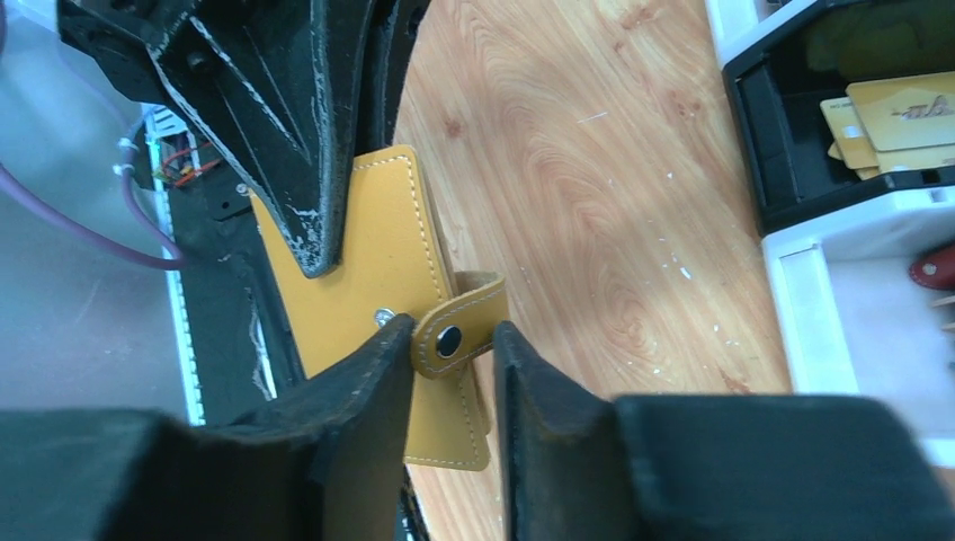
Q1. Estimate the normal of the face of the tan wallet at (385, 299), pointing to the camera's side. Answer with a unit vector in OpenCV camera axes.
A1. x=-0.45, y=0.25, z=-0.86

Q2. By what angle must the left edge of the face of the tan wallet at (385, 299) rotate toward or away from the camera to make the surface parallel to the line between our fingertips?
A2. turn it toward the camera by 26°

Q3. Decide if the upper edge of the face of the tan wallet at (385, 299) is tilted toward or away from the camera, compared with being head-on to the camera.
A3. toward the camera

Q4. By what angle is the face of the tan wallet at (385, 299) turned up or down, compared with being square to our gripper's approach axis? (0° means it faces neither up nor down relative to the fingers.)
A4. up by 34°

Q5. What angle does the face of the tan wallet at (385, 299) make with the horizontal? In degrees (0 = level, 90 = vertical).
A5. 37°

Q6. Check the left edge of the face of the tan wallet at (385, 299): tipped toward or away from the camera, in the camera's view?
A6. away from the camera

